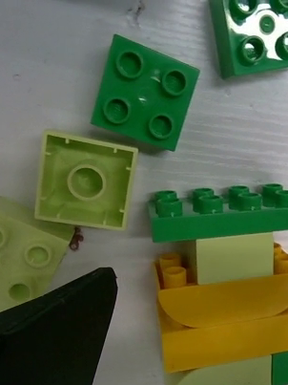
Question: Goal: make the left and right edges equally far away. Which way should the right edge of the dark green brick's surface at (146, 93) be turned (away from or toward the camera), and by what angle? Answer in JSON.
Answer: {"turn": "toward", "degrees": 2}

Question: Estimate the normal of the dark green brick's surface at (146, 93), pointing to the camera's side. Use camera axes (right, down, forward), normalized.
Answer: x=0.03, y=0.17, z=-0.99

